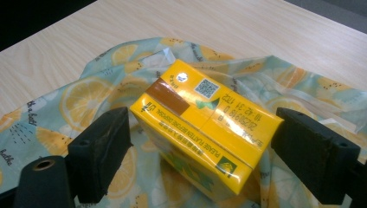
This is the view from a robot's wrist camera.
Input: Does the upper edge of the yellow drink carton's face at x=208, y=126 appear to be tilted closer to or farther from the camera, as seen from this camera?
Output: farther
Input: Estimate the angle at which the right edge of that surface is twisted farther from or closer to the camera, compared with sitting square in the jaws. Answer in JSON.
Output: {"direction": "closer", "degrees": 5}
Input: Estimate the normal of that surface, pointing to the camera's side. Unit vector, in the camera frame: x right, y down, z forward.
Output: [-0.07, -0.47, -0.88]
